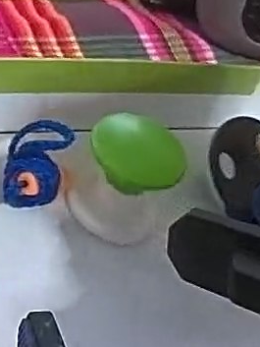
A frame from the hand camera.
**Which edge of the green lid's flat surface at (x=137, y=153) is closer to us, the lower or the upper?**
Lower.

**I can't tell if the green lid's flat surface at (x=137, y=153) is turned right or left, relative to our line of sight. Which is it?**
Right.

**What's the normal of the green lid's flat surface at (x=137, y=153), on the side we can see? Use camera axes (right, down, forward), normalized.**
[0.38, -0.58, -0.72]

